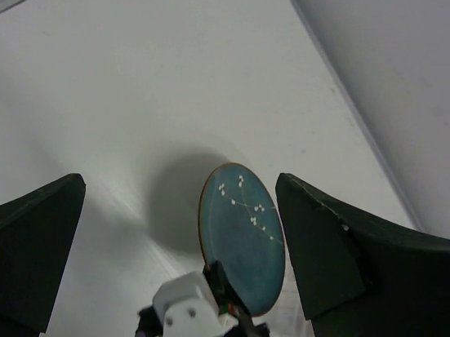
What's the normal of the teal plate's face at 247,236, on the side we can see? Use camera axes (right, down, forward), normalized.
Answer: x=0.62, y=-0.22, z=-0.75
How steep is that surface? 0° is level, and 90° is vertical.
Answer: 17 deg
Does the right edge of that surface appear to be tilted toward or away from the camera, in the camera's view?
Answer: Away from the camera
